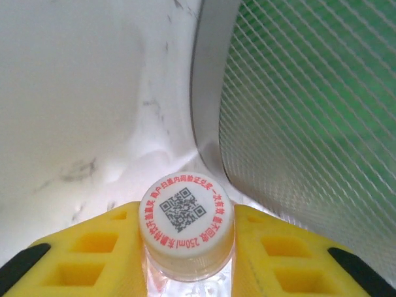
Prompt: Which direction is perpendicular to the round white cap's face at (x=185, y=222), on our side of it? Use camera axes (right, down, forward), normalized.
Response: (0.07, -0.54, -0.84)

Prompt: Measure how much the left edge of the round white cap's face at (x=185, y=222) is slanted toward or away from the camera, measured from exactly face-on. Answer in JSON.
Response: {"direction": "toward", "degrees": 2}

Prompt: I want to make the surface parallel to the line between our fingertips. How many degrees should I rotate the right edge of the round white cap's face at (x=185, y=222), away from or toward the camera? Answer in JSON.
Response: {"turn": "toward", "degrees": 2}

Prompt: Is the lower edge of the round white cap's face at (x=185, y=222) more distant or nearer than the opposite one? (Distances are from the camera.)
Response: nearer

